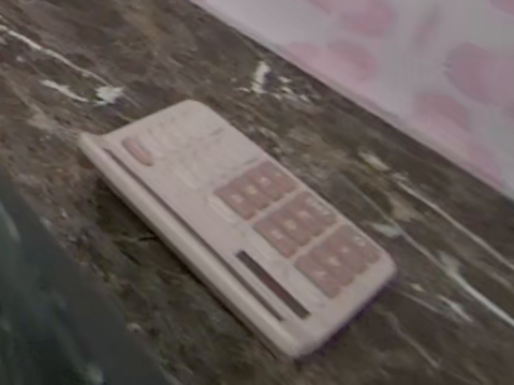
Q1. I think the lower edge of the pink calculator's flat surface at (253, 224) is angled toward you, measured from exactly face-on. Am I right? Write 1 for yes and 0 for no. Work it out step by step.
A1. Normal (right, down, forward): [0.47, -0.72, -0.51]
Result: 1

